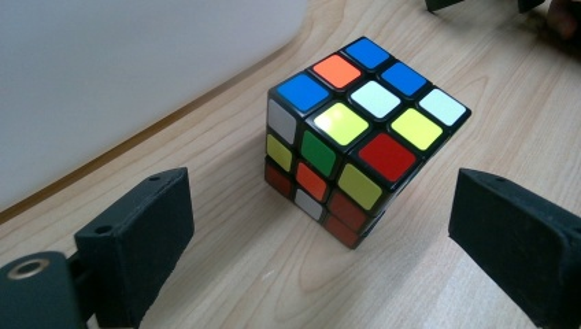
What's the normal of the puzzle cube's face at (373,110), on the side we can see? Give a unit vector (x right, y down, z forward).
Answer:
(0.09, -0.53, -0.84)
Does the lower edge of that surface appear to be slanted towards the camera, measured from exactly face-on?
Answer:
yes
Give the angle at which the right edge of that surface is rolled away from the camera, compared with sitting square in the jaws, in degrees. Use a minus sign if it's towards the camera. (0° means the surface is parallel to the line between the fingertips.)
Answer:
5
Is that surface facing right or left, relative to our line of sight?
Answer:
right
